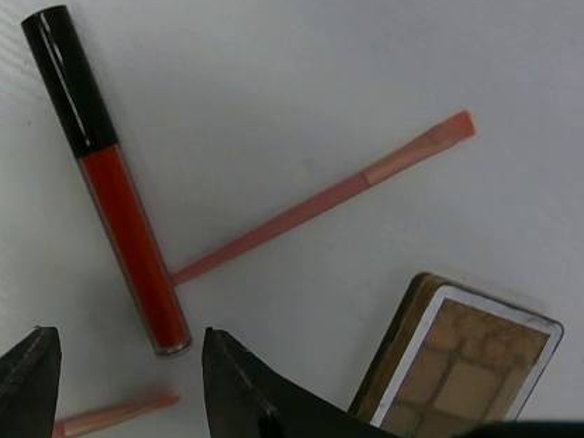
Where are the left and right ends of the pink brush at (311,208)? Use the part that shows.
(173,282) and (473,120)
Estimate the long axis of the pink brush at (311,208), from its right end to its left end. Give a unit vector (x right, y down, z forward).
[-0.85, 0.47, -0.24]
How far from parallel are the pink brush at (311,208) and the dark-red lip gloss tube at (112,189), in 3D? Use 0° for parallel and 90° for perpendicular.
83°
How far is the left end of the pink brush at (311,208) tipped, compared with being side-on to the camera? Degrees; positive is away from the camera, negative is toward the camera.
-17
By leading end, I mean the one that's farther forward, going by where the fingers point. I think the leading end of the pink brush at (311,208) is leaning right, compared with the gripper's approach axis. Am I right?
yes
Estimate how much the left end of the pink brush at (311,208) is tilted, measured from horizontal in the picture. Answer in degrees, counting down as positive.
28
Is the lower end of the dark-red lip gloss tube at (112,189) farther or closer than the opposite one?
farther
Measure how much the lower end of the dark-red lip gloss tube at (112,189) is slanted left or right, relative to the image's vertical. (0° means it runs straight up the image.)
21° right
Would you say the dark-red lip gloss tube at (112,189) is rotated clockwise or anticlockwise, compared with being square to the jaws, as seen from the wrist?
anticlockwise
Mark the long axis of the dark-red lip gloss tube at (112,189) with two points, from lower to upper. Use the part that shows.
(177,355) and (42,10)
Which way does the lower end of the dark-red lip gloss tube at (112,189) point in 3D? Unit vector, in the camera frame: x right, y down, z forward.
[0.26, 0.91, 0.34]
